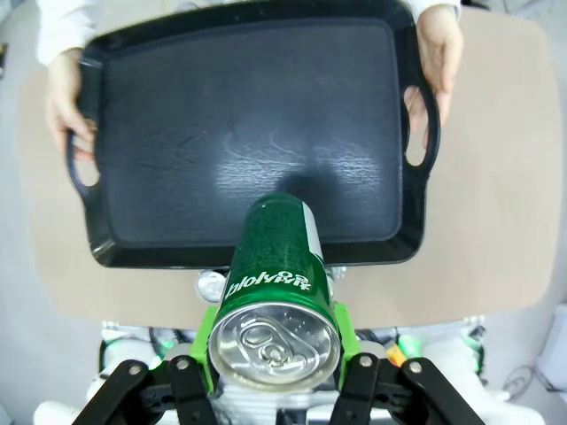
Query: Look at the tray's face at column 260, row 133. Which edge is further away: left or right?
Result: Left
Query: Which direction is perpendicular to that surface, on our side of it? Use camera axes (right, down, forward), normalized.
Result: x=-0.11, y=0.21, z=-0.97
